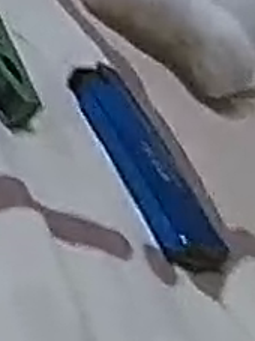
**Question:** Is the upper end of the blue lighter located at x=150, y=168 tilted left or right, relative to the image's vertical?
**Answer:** Left

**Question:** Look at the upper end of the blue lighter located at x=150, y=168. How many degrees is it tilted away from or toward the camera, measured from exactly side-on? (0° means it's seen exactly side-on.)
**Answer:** Away by 37 deg

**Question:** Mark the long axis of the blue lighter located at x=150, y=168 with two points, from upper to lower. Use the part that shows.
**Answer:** x=83, y=63 and x=212, y=275

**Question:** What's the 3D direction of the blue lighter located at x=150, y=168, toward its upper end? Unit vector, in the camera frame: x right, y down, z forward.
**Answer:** x=-0.42, y=-0.68, z=0.60

